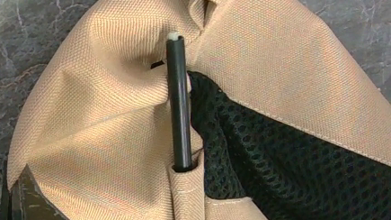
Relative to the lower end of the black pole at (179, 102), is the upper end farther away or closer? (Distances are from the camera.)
closer
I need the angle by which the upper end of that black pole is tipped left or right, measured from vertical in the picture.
left by 4 degrees
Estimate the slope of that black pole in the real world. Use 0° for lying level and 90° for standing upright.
14 degrees
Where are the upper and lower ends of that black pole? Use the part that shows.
(174, 32) and (183, 171)
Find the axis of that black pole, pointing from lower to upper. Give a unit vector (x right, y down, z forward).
(-0.06, -0.98, -0.20)
